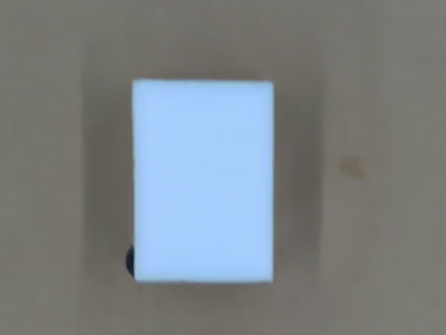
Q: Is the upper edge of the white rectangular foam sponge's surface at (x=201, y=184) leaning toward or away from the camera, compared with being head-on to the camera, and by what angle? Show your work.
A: Normal (right, down, forward): (0.07, 0.08, -0.99)
Result: Toward by 6°
